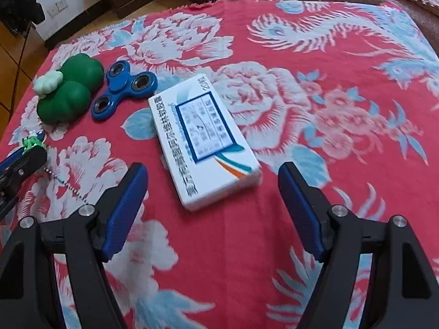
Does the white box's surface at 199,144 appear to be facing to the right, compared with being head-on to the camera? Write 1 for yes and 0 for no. 0
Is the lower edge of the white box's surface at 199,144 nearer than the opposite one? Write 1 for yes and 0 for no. 1
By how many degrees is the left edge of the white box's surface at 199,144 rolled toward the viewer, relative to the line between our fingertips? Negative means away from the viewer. -14
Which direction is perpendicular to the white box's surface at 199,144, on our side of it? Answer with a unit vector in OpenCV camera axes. (-0.21, -0.33, -0.92)
